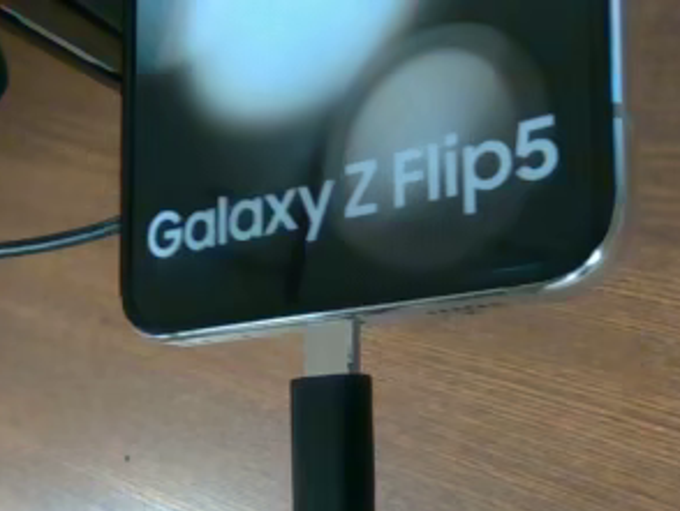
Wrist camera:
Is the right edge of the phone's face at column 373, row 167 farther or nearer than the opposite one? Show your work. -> Normal (right, down, forward): (-0.50, -0.26, -0.83)
Result: Nearer.
